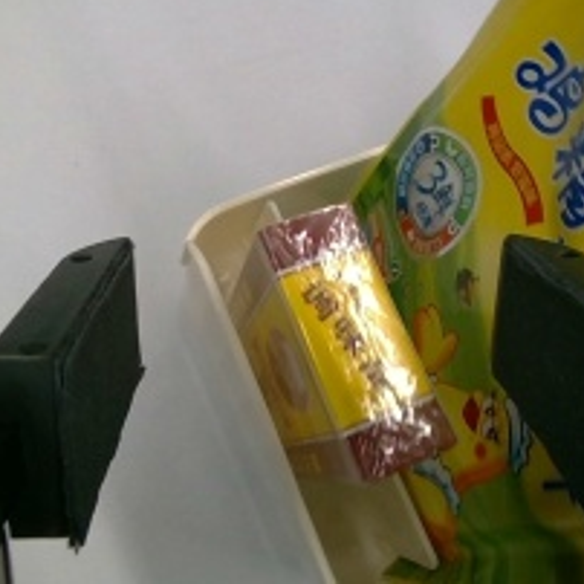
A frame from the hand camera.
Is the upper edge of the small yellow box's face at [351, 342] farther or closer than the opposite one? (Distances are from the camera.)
Farther.

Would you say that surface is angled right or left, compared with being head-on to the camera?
Right.

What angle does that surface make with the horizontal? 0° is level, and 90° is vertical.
6 deg.

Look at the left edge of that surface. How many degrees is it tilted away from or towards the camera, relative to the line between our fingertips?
Towards the camera by 5 deg.

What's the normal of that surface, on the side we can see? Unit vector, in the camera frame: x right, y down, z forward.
[0.14, -0.25, -0.96]

